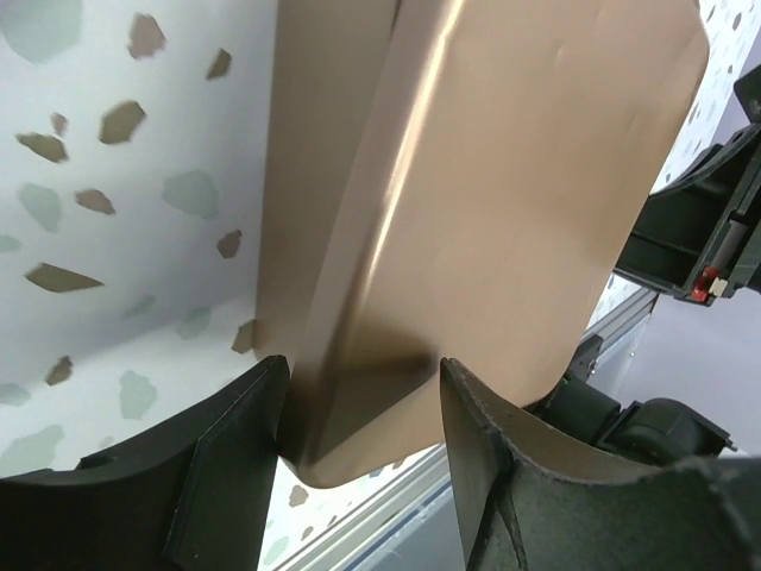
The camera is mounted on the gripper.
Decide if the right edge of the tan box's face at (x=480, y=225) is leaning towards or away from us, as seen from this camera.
Away.
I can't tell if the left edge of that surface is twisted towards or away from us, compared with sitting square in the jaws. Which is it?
Towards.
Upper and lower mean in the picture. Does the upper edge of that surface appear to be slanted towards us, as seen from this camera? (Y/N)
Y
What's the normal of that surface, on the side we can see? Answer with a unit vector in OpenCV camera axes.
x=0.65, y=0.41, z=-0.65
